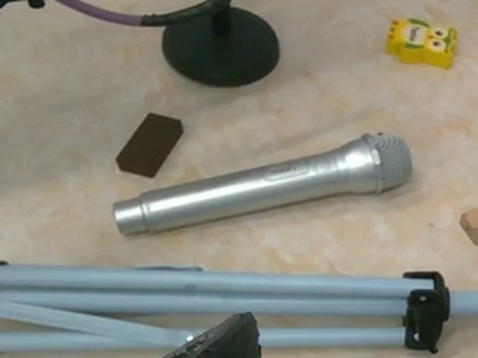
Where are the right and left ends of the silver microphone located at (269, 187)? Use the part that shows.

(411, 157) and (115, 220)

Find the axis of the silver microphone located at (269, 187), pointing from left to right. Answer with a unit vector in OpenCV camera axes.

(0.98, -0.22, -0.01)

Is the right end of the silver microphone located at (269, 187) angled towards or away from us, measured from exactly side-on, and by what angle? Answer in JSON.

{"direction": "away", "degrees": 2}

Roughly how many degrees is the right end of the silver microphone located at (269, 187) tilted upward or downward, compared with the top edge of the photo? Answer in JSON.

{"direction": "up", "degrees": 12}

